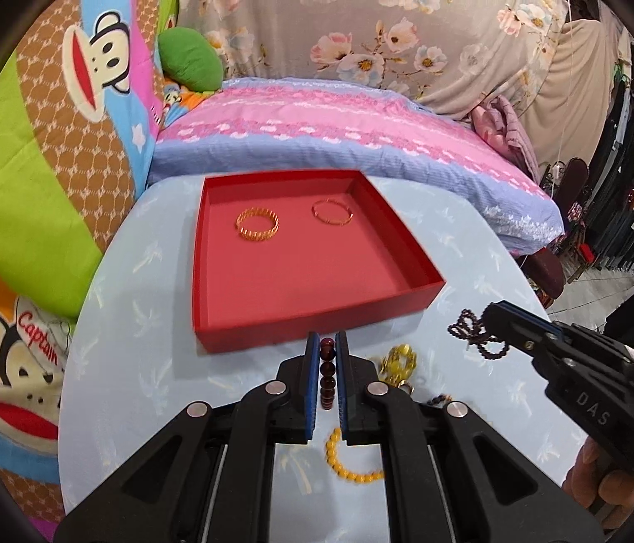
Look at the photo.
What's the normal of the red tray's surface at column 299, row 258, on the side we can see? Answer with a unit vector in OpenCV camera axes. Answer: (0.12, -0.64, -0.75)
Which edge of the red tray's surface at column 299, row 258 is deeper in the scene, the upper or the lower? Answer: Upper
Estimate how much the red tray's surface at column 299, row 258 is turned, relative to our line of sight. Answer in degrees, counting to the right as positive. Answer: 5
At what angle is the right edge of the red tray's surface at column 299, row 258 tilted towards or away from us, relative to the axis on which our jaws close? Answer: 8° away
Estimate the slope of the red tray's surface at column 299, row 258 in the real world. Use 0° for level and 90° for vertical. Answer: 0°
